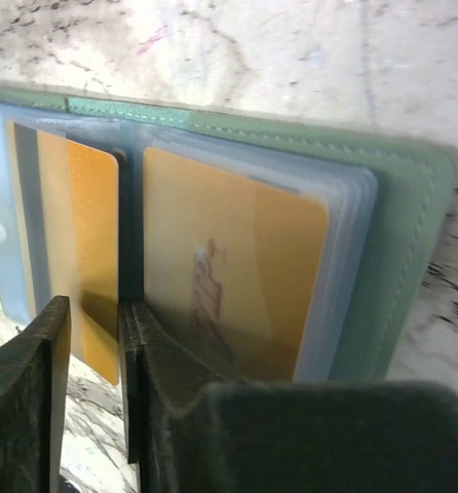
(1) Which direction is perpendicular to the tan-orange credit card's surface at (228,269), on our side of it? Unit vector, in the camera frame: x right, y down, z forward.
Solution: [-0.52, 0.33, -0.79]
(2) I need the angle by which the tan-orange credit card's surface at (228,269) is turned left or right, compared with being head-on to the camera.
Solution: 34° left
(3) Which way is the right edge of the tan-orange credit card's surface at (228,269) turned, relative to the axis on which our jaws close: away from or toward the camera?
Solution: Toward
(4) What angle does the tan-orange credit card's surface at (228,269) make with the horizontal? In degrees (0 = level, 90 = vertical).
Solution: 3°
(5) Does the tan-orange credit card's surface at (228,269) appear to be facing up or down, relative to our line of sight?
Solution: Down
